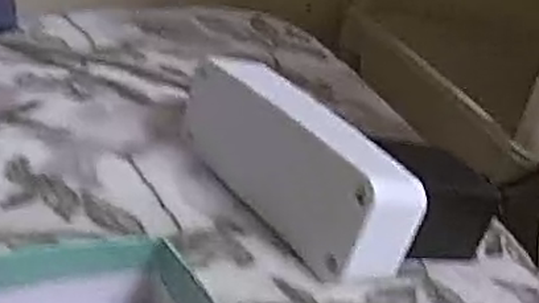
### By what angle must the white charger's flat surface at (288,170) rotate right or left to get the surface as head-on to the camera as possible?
Turn it 49 deg right.

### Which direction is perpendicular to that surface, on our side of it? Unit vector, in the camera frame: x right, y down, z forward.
[-0.77, 0.00, -0.64]

